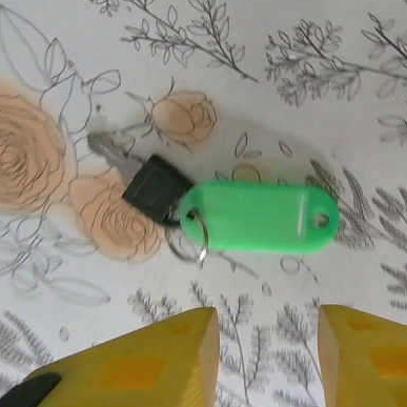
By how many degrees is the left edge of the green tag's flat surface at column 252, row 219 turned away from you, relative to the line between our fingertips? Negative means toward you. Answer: -3
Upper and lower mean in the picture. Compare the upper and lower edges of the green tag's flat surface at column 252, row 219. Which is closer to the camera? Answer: upper
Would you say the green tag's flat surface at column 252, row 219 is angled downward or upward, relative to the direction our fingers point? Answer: up
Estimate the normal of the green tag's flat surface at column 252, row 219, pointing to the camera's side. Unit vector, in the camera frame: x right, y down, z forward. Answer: [-0.08, 0.24, -0.97]
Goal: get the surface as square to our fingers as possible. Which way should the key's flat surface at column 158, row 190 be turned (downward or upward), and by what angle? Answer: turn it down by 18 deg
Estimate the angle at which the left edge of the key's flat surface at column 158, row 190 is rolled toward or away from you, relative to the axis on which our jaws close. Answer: 0 deg
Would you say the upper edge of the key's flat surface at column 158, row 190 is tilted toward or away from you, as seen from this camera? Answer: toward
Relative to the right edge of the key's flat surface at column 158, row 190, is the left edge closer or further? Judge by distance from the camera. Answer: further
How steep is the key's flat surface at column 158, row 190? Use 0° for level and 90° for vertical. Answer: 6 deg
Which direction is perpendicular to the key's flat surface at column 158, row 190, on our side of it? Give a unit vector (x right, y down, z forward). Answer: [-0.14, 0.21, -0.97]
